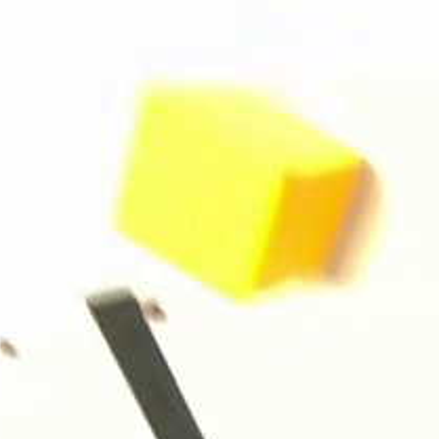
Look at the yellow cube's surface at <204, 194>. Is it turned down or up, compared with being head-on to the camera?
down

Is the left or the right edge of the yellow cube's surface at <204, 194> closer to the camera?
the right edge

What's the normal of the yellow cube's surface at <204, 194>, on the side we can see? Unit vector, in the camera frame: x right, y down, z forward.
x=-0.57, y=0.19, z=-0.80

